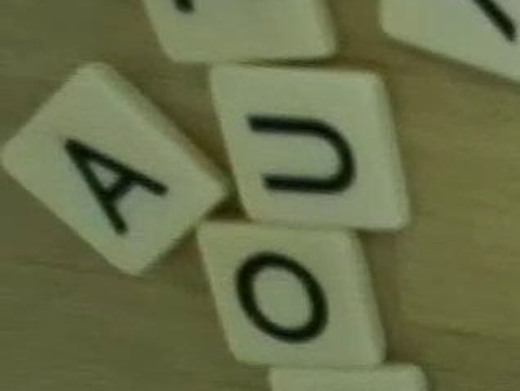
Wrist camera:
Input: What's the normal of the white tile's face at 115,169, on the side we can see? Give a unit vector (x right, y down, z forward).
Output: [-0.49, 0.28, -0.82]
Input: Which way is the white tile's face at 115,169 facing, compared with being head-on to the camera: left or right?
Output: Left.
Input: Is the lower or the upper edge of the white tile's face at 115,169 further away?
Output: The lower edge.
